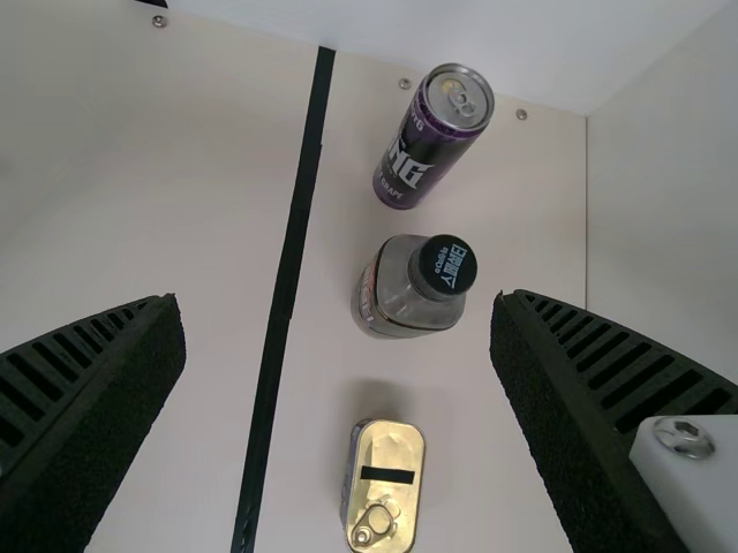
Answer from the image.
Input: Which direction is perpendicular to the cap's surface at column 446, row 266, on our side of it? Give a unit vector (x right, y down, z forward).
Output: [0.21, -0.23, -0.95]
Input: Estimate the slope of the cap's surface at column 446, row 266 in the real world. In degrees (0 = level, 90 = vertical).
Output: 0 degrees.
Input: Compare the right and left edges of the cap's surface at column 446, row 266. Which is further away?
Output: The right edge.
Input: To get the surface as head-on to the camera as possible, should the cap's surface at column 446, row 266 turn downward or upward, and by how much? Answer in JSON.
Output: {"turn": "down", "degrees": 15}
